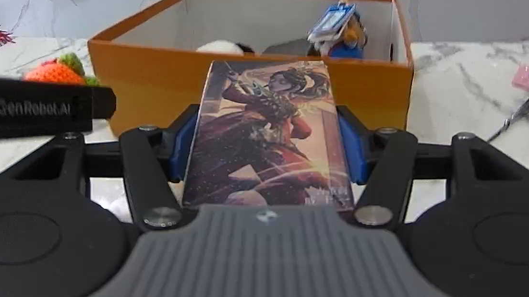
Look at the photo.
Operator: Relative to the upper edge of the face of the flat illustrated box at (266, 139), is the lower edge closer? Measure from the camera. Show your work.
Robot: Normal (right, down, forward): x=-0.02, y=-0.67, z=-0.74
Result: Yes
